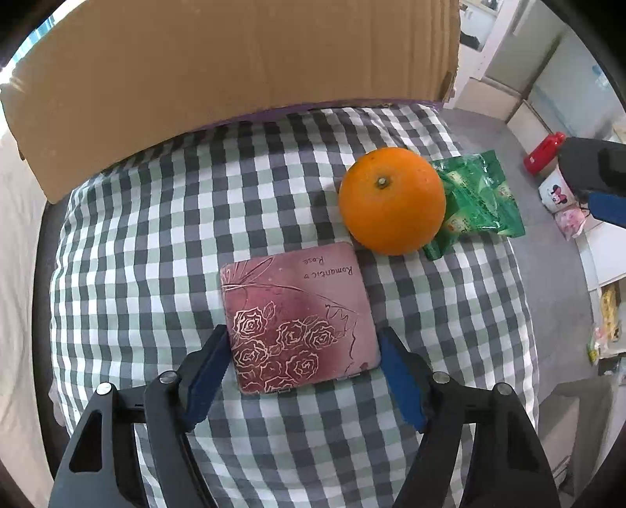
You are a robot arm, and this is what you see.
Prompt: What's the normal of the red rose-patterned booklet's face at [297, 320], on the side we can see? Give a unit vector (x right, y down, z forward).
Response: [0.06, -0.32, -0.95]

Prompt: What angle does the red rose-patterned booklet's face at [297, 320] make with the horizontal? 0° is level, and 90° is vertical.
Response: 1°

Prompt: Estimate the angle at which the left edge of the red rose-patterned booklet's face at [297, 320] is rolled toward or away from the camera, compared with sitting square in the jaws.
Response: 1° toward

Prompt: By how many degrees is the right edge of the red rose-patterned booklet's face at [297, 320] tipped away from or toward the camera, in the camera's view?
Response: 0°

